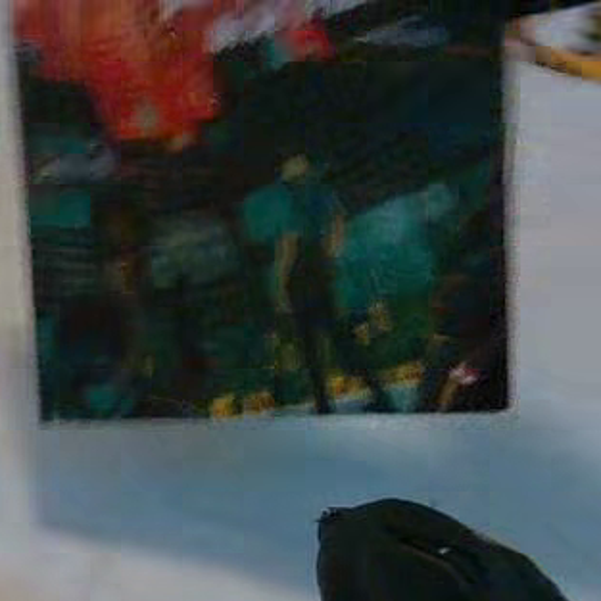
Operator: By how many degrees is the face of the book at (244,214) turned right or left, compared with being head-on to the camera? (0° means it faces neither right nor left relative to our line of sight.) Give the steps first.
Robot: Normal (right, down, forward): (-0.18, 0.03, -0.98)
Result: left by 14°
